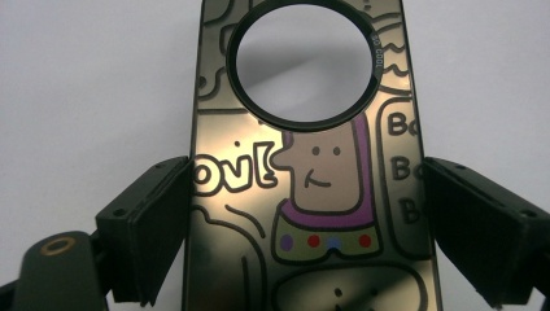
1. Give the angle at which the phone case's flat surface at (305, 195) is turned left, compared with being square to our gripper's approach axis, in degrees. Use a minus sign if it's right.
2
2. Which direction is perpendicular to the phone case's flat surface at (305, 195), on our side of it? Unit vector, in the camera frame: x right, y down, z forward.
[-0.03, -0.24, -0.97]
